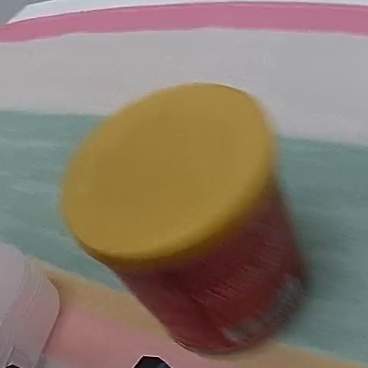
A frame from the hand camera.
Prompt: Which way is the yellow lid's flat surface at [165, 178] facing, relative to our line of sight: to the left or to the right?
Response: Left

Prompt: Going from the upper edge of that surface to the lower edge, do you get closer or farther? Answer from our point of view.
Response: Closer

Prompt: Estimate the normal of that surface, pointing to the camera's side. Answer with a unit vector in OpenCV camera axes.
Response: x=-0.34, y=-0.63, z=-0.70

